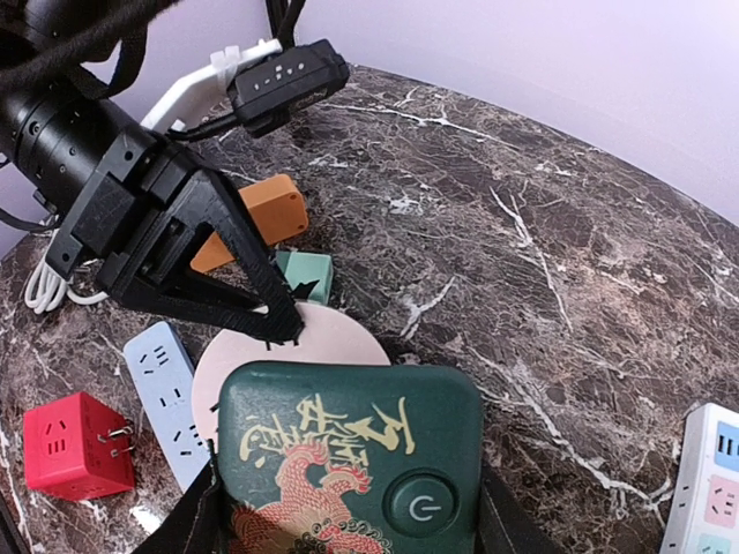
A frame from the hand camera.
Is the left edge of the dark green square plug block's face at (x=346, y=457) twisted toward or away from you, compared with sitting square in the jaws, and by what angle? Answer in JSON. {"direction": "away", "degrees": 1}
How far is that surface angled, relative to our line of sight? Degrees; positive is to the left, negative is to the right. 3
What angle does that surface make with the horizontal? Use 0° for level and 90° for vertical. 21 degrees
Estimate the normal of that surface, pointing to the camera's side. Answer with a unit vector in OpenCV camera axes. [0.00, -0.27, -0.96]
